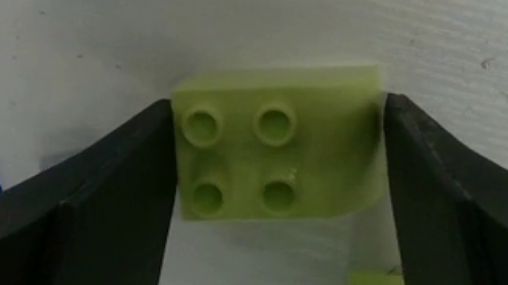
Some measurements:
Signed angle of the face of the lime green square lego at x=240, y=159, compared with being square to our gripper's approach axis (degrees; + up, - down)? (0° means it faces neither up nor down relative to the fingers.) 41
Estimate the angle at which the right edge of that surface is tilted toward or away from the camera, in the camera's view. 5 deg toward the camera
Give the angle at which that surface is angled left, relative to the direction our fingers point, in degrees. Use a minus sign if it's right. -2
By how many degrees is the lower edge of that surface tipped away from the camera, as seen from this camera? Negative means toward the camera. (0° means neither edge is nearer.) 21
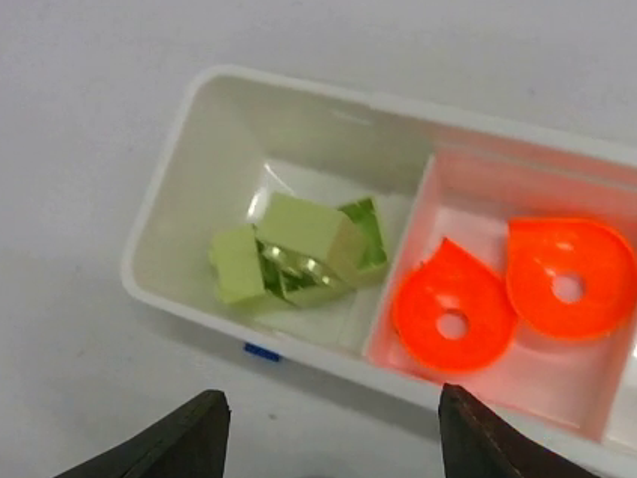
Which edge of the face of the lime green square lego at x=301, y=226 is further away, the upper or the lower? the upper edge
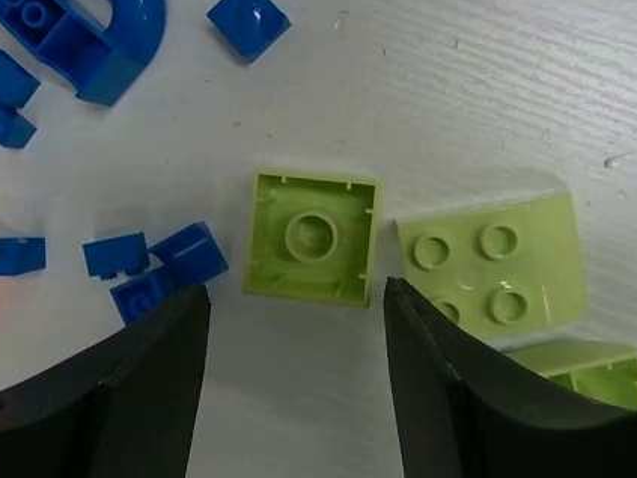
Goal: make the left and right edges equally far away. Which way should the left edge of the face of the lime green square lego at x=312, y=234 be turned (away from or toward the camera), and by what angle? turn it 8 deg toward the camera
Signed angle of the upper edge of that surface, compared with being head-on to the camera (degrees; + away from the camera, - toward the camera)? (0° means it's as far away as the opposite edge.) -5
